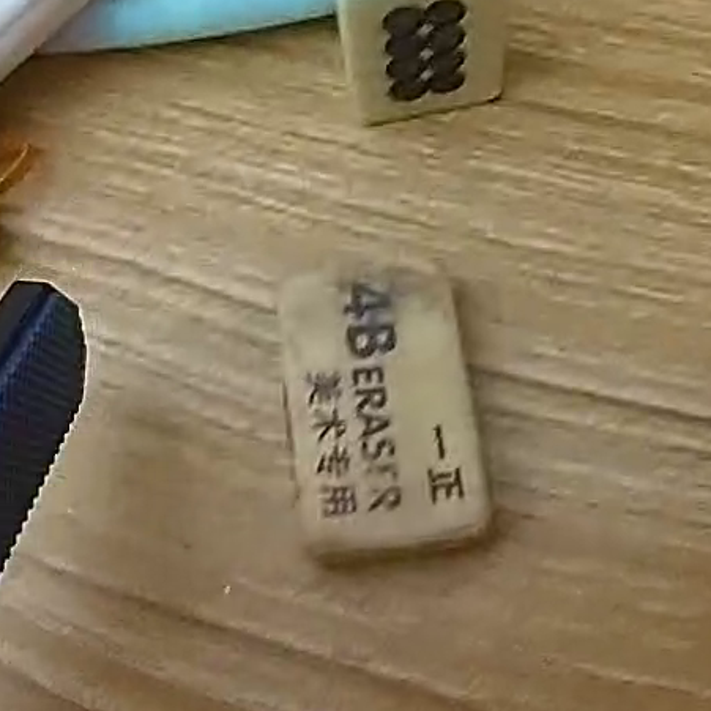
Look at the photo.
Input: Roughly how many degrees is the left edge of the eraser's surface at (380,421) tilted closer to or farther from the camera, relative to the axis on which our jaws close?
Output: 3° farther from the camera
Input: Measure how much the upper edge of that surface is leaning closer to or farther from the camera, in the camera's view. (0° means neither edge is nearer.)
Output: 15° farther from the camera
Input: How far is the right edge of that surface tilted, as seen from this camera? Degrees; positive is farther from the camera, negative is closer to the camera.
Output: -4
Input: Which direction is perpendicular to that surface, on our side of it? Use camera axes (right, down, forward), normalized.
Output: x=-0.09, y=-0.33, z=-0.94
